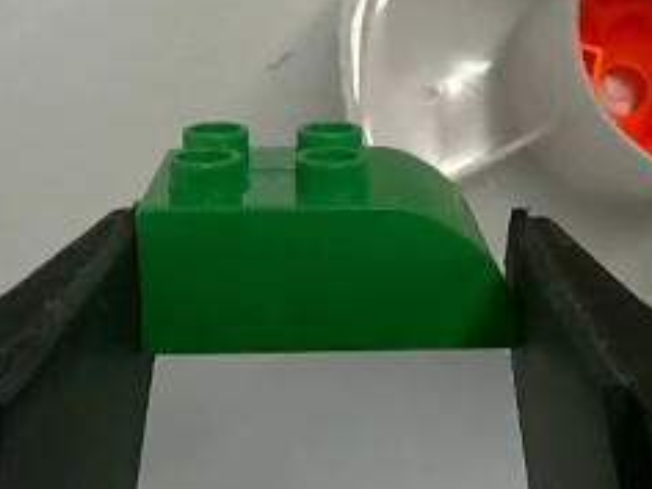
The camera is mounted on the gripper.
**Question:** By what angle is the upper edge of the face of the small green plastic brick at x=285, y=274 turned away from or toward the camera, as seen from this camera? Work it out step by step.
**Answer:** Normal (right, down, forward): x=-0.12, y=0.31, z=-0.94
Result: Toward the camera by 20°.

